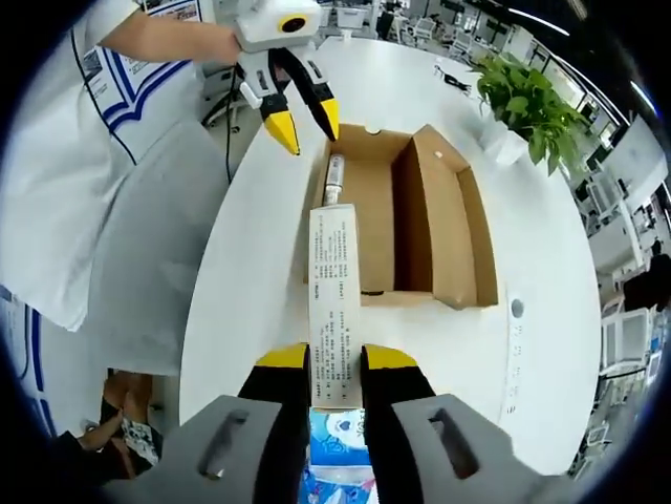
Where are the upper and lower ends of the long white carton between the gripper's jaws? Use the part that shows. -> (x=334, y=204) and (x=334, y=409)
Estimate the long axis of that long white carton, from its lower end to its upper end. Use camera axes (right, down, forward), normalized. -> [0.00, -0.95, 0.32]
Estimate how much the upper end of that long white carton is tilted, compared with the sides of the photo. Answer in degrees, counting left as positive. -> 0
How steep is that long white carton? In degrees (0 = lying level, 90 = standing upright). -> 4 degrees.
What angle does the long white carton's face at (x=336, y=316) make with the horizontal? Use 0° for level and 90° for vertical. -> 10 degrees.
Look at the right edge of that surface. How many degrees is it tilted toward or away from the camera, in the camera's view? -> 7 degrees toward.
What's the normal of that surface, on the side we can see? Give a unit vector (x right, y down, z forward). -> [-0.12, -0.32, -0.94]
